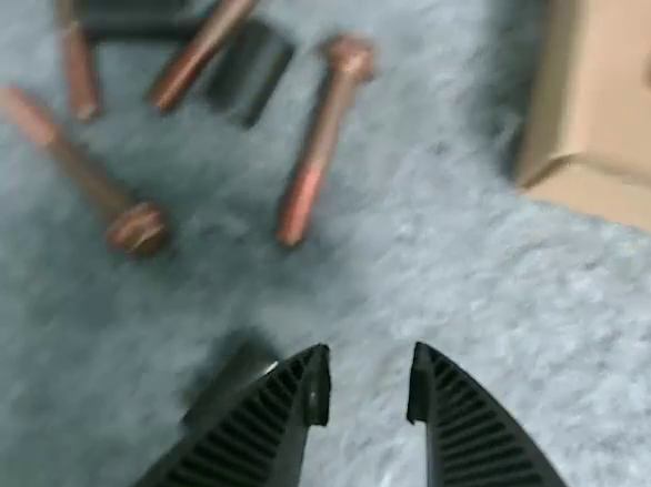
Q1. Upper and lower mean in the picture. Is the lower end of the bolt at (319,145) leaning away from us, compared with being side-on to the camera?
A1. no

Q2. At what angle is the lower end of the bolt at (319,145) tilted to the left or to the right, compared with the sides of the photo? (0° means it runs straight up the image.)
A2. 20 deg left

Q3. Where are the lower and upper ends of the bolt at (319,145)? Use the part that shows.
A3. (282,244) and (358,36)

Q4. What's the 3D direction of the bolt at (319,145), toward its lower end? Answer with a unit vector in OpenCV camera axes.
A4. (-0.34, 0.94, -0.09)

